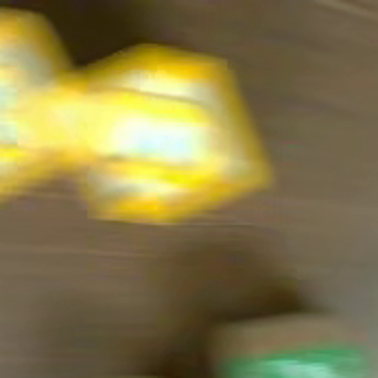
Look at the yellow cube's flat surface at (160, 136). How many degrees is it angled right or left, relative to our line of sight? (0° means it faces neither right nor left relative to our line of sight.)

Right by 1 deg.

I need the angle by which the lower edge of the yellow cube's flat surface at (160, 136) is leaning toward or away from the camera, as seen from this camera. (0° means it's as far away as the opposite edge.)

Away by 4 deg.

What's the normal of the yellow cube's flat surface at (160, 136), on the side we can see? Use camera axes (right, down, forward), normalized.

(0.05, 0.14, -0.99)

